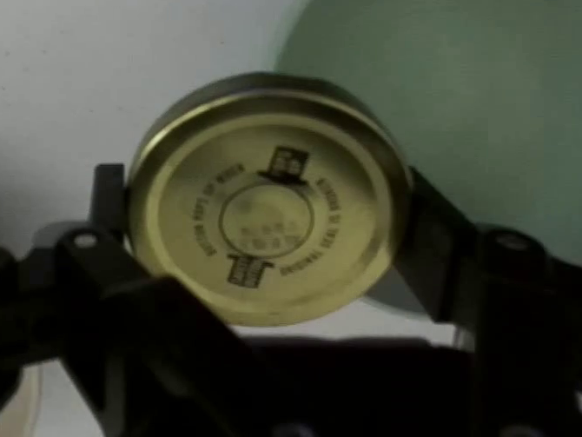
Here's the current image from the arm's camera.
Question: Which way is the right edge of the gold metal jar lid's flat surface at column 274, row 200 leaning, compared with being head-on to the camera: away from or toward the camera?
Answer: away

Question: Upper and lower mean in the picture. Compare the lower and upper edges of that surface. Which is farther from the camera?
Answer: lower

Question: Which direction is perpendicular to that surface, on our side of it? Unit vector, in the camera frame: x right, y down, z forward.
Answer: x=0.16, y=0.52, z=-0.84

